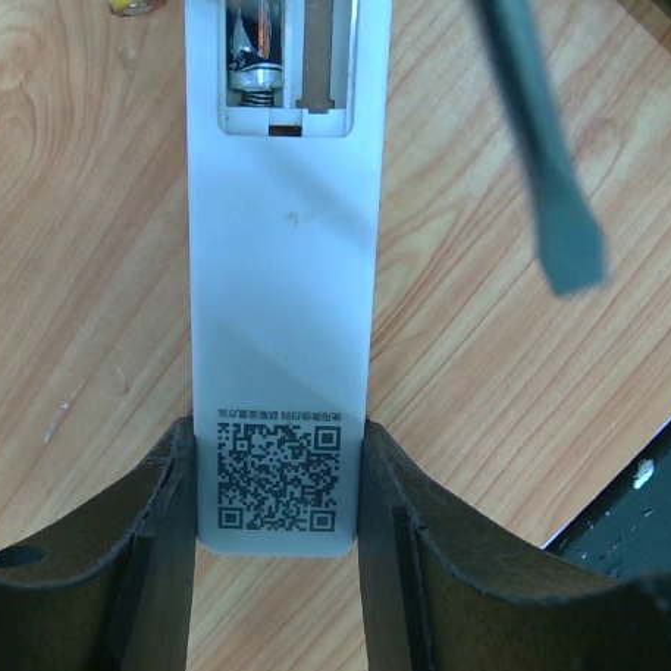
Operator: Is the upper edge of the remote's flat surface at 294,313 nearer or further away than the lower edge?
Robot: nearer
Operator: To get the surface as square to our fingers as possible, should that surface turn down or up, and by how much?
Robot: turn it down by 35°
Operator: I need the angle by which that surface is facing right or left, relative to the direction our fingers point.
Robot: left by 2°
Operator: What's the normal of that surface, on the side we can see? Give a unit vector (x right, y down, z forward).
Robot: [0.06, 0.24, -0.97]
